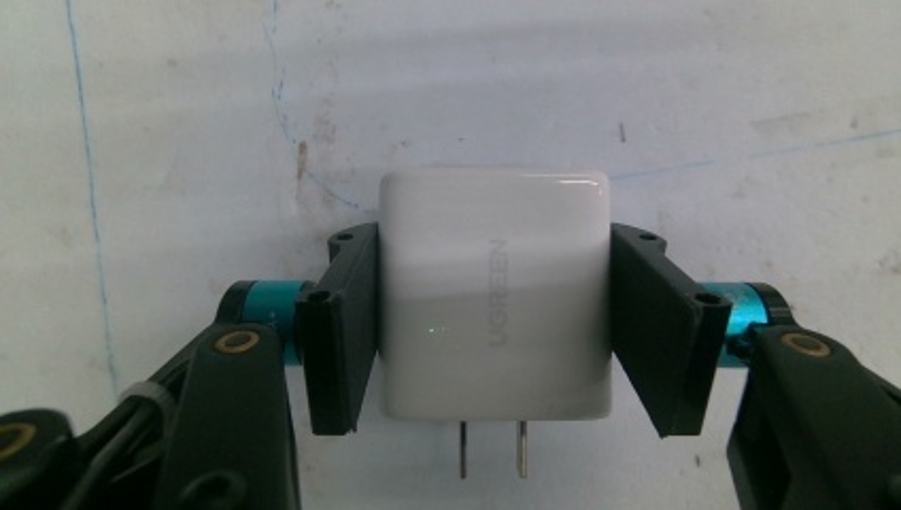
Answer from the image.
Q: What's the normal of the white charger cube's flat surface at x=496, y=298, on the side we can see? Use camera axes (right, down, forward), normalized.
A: x=-0.03, y=-0.01, z=-1.00
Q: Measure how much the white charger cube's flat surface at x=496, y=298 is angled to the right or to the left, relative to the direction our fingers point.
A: Left by 2 degrees.
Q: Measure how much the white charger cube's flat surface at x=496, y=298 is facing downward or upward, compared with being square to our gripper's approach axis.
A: Up by 18 degrees.
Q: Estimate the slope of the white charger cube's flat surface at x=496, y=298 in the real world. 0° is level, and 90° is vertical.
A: 6 degrees.
